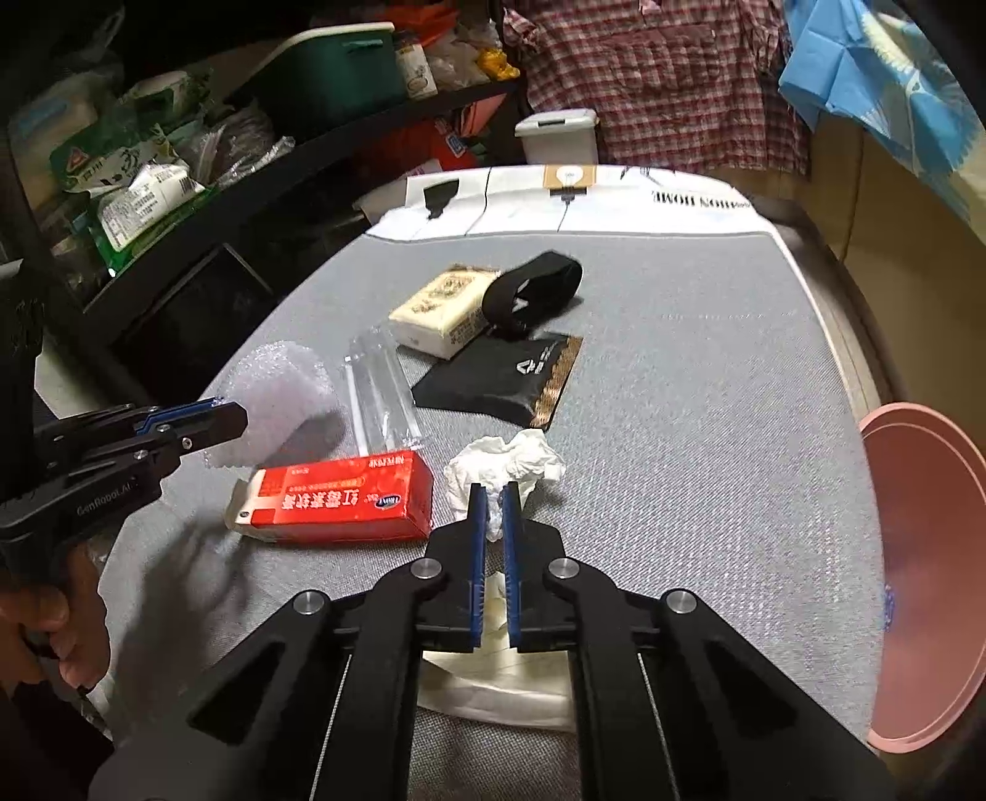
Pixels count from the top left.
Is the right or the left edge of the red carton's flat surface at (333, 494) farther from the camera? Left
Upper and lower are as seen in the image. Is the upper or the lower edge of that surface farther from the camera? Upper
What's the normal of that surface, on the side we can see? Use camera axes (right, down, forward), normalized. [-0.23, -0.63, -0.74]
